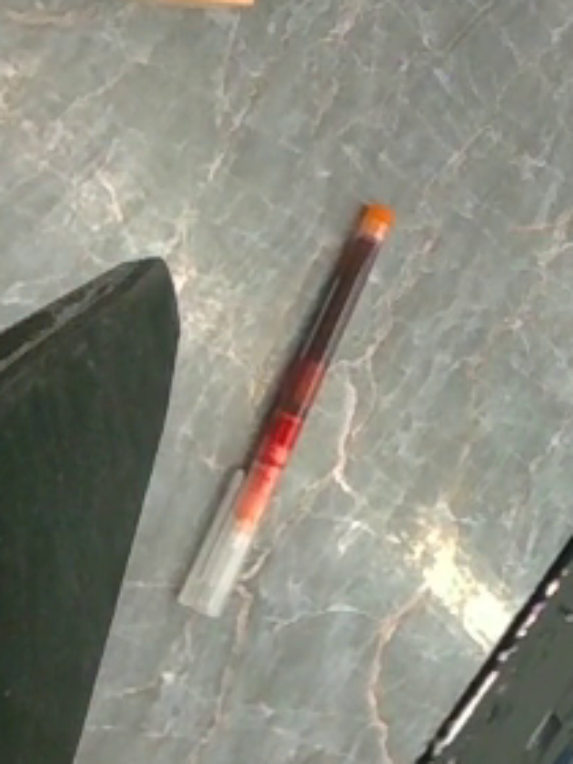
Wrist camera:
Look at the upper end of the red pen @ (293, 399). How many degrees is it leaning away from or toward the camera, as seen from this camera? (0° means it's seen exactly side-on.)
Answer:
away by 3 degrees
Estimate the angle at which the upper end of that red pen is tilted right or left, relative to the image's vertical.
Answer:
right by 24 degrees
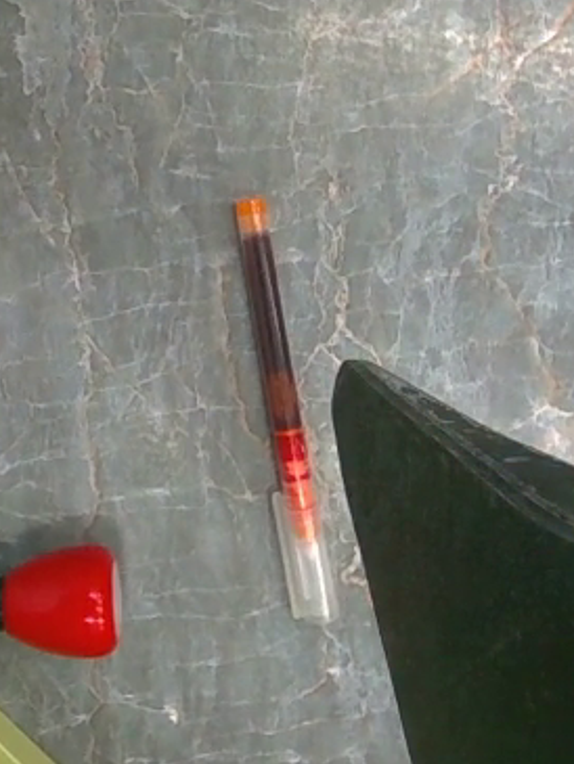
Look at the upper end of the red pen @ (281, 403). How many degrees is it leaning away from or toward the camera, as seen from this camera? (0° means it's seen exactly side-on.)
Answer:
toward by 13 degrees
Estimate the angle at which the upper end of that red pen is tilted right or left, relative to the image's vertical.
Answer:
left by 9 degrees
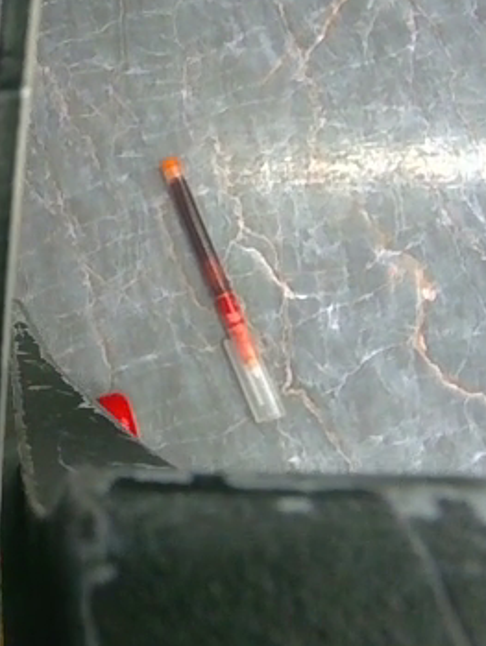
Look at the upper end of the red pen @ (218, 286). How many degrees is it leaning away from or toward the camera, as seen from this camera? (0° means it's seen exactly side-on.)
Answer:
away by 5 degrees
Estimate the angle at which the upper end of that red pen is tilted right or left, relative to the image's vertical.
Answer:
left by 21 degrees
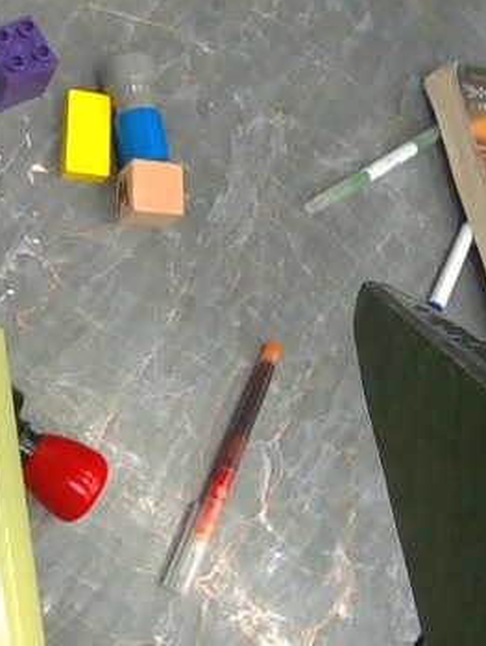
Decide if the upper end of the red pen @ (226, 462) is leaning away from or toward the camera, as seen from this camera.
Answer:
away
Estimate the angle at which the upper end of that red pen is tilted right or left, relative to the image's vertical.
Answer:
right by 22 degrees
